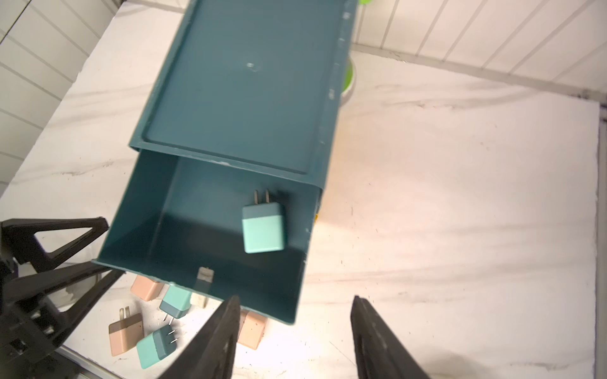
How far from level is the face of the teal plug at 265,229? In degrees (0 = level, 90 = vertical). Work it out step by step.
Normal (right, down, forward): x=0.00, y=-0.24, z=-0.97
Up: x=-0.04, y=-0.26, z=-0.96
Result: 3°
